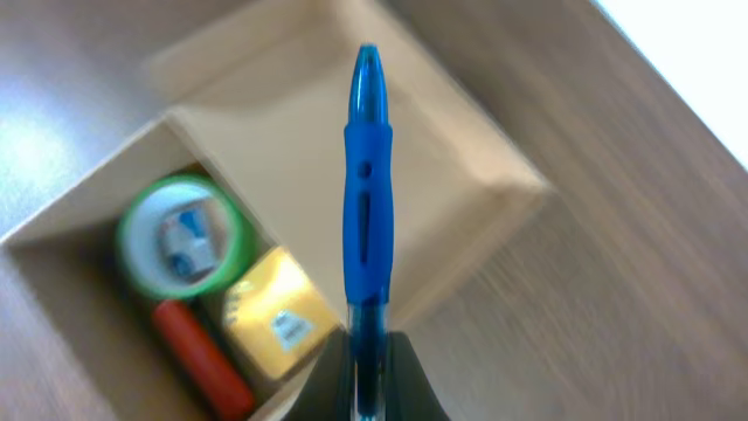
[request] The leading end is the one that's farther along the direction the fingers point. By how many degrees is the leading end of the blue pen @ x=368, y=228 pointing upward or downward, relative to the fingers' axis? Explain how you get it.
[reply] Ends: upper x=369, y=45; lower x=368, y=419
Axis, lower to upper (right, down, forward): (0.00, -1.00, -0.03)
Fingers: (0.00, -0.42, 0.91)
Result: Upward by 67°.
